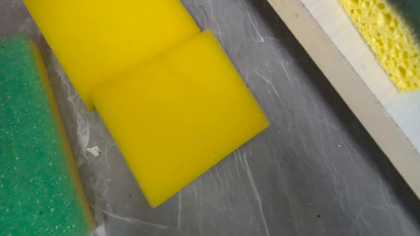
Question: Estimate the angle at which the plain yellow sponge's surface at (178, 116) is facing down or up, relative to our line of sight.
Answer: 18° up

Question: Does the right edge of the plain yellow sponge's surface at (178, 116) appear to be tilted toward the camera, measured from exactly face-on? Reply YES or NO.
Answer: NO

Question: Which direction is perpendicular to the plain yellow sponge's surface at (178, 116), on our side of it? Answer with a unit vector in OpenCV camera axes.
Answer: [0.26, -0.30, -0.92]

